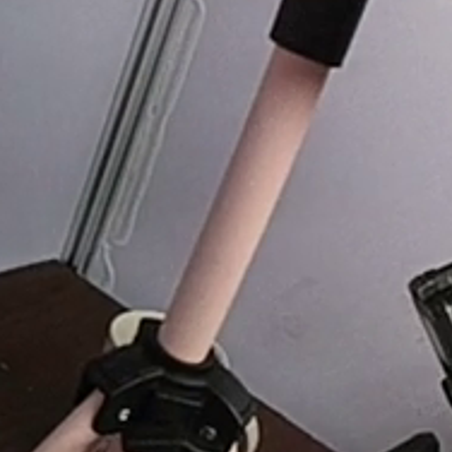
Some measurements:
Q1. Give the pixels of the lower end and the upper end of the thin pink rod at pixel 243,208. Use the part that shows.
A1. 174,356 and 307,59

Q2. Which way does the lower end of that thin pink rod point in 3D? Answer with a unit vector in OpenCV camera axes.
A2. (-0.39, 0.86, 0.32)

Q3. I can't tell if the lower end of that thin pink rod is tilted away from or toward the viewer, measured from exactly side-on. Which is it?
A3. Away.

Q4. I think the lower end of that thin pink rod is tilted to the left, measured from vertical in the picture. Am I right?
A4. Yes.

